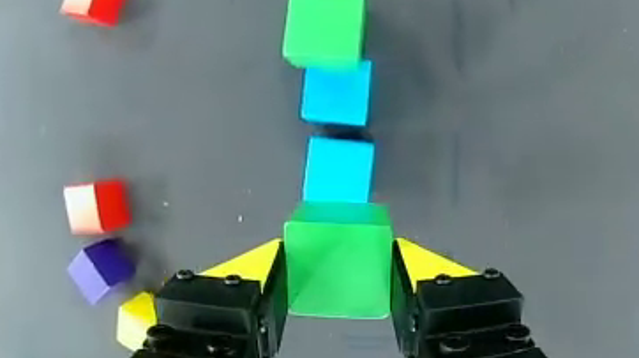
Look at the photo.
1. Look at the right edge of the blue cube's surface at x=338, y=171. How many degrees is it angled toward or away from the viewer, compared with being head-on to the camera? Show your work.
Normal (right, down, forward): (-0.17, 0.12, -0.98)
Result: toward the viewer by 7 deg
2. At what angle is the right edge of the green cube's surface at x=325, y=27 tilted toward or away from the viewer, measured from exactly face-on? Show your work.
Normal (right, down, forward): (-0.15, 0.17, -0.98)
Result: toward the viewer by 8 deg
